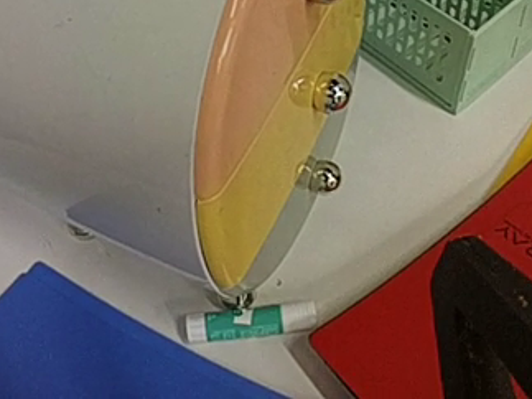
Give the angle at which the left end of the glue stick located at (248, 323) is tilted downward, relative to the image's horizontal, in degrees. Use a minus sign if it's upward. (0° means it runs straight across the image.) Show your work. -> Ends: left (179, 331); right (317, 313)
Result: 7
